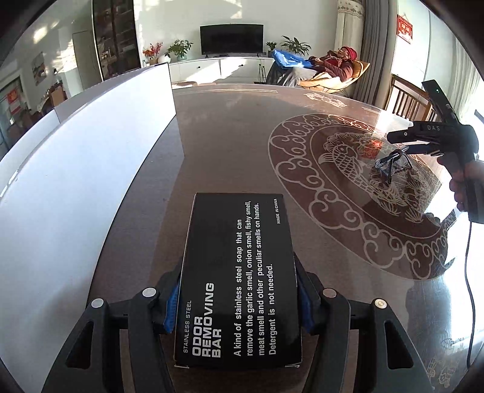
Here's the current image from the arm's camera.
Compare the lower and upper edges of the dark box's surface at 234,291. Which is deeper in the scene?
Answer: upper
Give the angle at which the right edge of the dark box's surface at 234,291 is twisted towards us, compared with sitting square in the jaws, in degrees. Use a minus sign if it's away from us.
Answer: 1
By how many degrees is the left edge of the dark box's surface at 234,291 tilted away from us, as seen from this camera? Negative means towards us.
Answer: 2
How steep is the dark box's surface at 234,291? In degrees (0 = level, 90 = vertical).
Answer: 5°
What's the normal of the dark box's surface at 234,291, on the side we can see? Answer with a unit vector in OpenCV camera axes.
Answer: [0.00, -0.73, -0.69]
